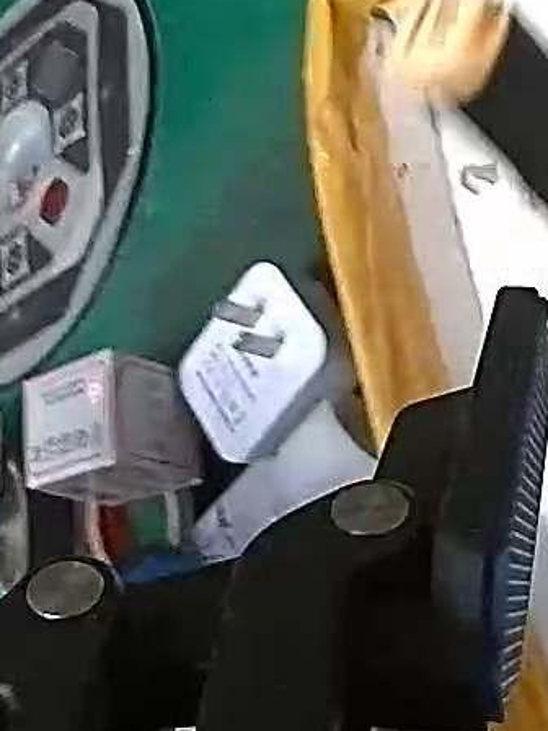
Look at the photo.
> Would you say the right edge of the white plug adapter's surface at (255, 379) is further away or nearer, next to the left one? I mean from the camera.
nearer
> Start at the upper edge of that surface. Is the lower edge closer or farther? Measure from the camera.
closer
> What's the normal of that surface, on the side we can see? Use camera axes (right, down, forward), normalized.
(-0.68, -0.15, -0.72)
